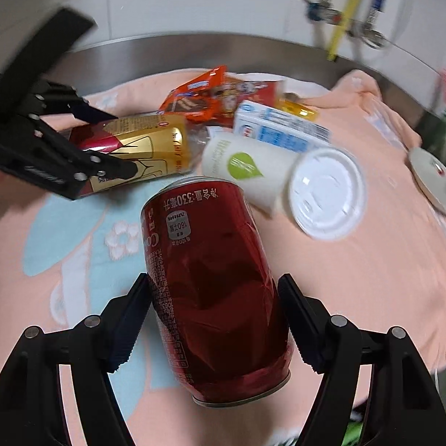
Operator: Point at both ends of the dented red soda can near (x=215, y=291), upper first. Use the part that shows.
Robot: (x=191, y=177) and (x=242, y=403)
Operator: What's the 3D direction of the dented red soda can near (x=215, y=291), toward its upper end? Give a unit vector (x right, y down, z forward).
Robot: [-0.23, -0.90, 0.38]
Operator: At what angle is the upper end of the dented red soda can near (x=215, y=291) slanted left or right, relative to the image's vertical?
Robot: 13° left
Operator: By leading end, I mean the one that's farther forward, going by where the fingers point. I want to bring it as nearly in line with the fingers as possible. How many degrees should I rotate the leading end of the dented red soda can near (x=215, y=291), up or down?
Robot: Turn it 51° down
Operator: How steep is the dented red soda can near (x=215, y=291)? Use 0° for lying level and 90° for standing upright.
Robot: 8°
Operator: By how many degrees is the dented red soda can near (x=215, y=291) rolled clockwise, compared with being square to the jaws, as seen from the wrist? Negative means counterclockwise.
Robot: -16
